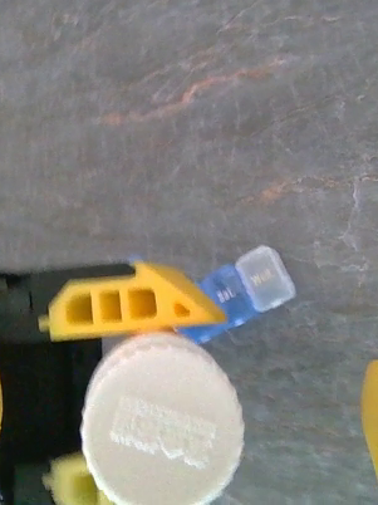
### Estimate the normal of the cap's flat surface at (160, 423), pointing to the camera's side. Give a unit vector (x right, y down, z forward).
[0.07, -0.14, -0.99]

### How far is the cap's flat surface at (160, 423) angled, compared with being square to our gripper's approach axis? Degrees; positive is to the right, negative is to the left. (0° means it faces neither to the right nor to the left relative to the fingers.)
4

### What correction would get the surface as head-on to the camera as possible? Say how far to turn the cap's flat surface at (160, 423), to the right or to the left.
turn it left by 1°

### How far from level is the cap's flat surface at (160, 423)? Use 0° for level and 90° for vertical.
29°

